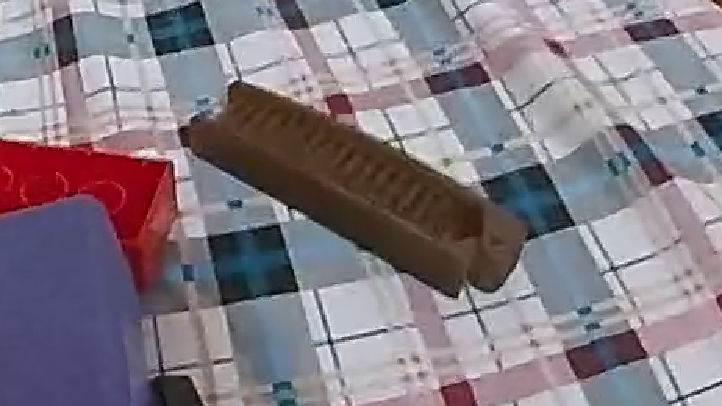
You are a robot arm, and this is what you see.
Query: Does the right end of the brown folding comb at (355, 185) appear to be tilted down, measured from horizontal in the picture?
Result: yes
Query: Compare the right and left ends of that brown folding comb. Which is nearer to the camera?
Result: right
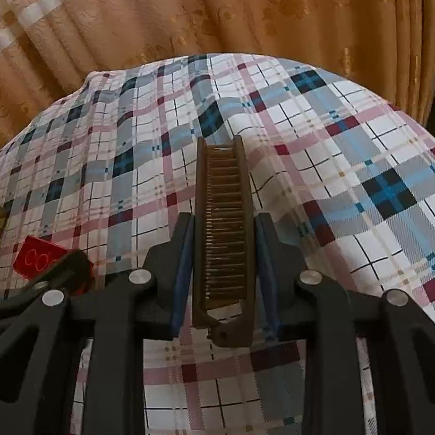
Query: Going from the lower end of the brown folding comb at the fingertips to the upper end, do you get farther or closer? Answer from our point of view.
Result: farther
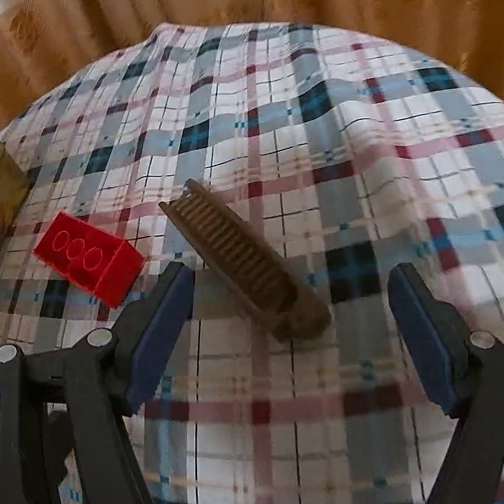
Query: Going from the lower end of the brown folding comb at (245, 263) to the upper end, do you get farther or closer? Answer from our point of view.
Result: farther
